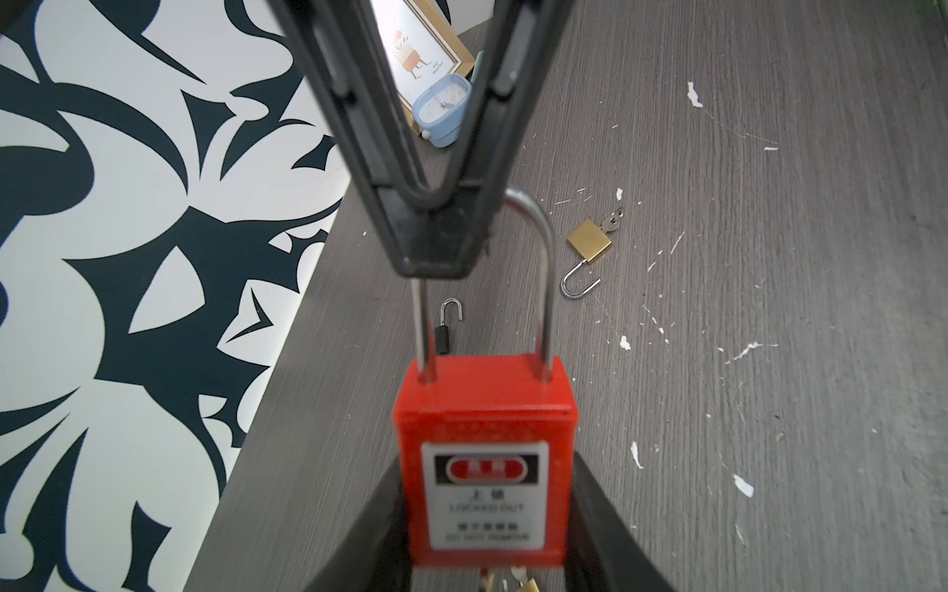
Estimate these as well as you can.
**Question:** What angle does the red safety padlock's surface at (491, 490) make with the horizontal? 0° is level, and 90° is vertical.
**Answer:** 52 degrees

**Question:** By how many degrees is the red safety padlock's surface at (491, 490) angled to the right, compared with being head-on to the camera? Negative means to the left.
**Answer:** 0

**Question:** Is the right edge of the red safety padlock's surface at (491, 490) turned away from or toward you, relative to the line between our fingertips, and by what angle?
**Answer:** 1 degree toward

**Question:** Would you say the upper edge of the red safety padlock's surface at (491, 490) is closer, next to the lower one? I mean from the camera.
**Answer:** yes

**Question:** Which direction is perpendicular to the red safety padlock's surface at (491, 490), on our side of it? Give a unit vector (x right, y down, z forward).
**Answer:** x=-0.04, y=0.33, z=-0.94

